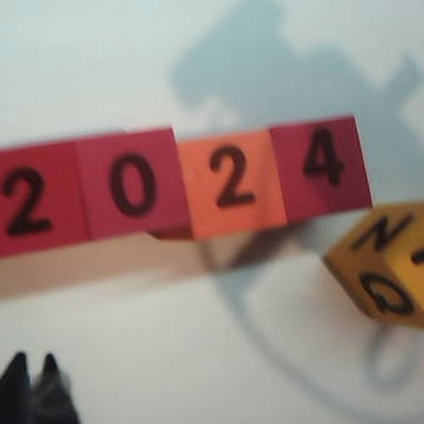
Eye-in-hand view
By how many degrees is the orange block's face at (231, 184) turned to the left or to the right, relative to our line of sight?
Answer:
To the right by 26 deg
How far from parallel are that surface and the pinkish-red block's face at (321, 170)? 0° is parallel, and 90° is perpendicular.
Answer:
0 deg
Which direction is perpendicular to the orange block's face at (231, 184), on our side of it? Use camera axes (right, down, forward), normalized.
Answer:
x=0.40, y=-0.06, z=-0.91
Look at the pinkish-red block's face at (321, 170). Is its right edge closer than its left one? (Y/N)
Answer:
N
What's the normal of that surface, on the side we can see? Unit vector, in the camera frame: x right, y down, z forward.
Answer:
x=0.41, y=-0.07, z=-0.91
